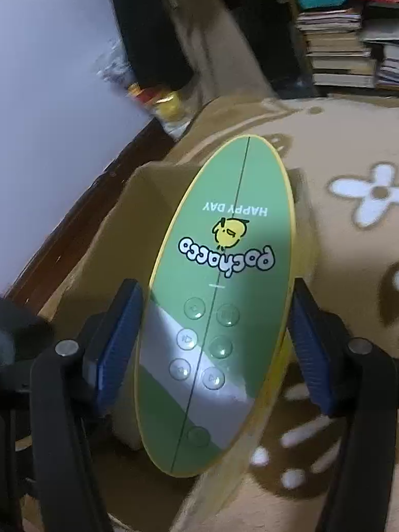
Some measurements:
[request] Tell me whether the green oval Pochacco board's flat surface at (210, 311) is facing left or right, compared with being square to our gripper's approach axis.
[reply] left
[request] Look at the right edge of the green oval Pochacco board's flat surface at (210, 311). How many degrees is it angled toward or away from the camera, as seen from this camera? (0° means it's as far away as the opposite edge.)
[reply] toward the camera by 12°
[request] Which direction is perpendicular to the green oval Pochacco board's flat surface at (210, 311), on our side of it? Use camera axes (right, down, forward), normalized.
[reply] x=-0.24, y=-0.22, z=-0.95
